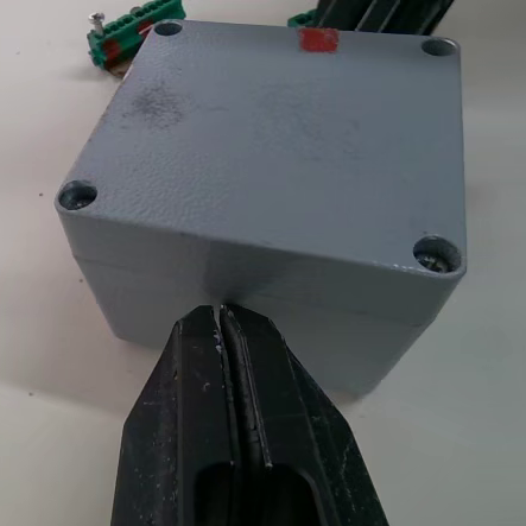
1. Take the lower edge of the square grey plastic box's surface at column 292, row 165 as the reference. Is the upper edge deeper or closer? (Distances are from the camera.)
Deeper.
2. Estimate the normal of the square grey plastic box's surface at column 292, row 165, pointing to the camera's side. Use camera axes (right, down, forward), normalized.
x=0.07, y=-0.59, z=-0.81
